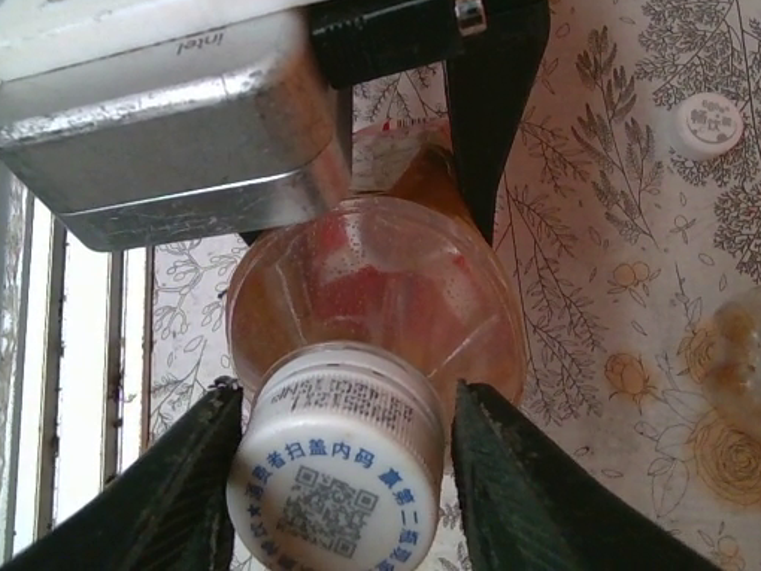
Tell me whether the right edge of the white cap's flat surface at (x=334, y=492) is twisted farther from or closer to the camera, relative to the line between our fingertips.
Closer.

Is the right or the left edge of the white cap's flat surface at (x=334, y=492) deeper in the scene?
Left.

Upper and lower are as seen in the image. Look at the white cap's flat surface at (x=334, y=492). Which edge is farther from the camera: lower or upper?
Lower.

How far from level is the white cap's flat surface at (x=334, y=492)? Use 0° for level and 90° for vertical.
25°.

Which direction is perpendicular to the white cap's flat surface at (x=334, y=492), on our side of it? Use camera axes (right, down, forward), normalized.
(-0.11, 0.36, -0.93)

